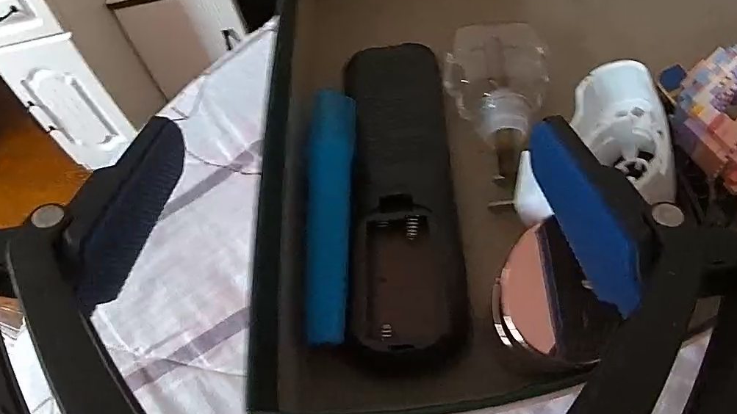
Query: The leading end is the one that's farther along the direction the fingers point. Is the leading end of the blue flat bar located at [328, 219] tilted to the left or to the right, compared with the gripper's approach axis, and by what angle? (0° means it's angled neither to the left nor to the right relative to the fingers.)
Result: 0°
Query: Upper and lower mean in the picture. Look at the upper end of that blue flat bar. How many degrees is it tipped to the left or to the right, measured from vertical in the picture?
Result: right by 2°
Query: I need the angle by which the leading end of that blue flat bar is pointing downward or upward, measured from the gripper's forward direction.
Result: up by 22°
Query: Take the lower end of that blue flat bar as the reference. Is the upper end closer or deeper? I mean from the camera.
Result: deeper
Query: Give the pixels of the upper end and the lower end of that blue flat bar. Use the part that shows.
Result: [332, 89] and [325, 345]
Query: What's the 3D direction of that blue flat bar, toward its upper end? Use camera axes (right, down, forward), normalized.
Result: x=-0.03, y=-0.90, z=0.43
